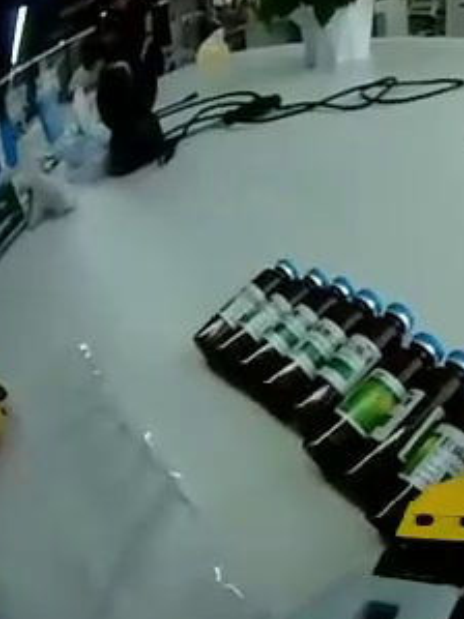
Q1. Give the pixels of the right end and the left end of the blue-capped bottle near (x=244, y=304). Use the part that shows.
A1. (x=290, y=262) and (x=199, y=347)

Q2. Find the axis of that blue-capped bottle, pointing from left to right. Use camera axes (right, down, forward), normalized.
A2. (0.74, -0.62, 0.26)

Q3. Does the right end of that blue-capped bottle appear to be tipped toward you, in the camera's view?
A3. no

